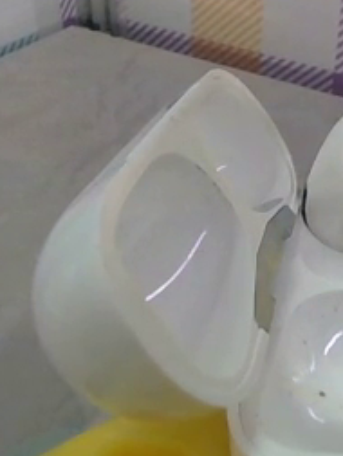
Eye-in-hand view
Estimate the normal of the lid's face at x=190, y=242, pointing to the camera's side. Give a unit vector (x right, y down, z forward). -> [0.74, -0.48, -0.47]
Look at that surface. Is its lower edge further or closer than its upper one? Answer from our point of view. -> Closer.
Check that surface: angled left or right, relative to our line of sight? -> Right.
